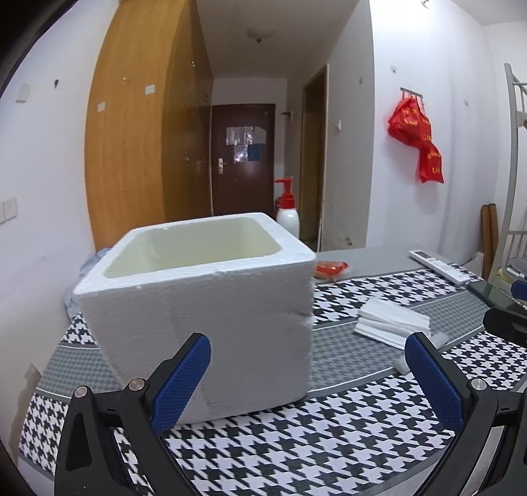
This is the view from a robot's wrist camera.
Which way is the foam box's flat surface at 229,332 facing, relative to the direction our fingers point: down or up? down
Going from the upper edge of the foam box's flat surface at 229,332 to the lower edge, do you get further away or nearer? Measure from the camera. further away
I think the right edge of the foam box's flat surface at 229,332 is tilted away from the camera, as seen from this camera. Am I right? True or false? true
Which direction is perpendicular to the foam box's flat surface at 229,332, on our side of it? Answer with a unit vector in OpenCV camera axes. [0.24, 0.32, -0.92]
